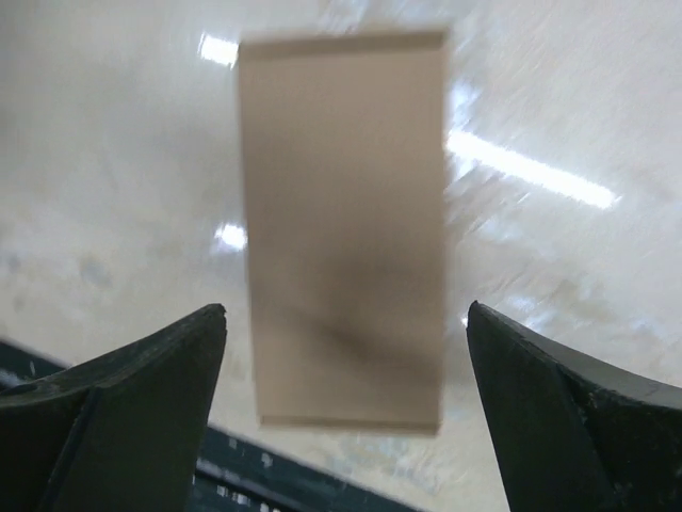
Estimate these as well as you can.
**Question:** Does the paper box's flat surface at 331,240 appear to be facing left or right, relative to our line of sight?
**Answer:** Left.

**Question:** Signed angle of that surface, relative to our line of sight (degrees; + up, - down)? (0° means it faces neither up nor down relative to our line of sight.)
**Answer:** -7

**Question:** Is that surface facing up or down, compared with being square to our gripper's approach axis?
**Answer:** Up.

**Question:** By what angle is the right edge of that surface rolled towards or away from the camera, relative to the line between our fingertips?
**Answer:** 6 degrees towards.

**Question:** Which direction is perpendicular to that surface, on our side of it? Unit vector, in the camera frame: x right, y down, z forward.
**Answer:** [-0.13, 0.16, -0.98]

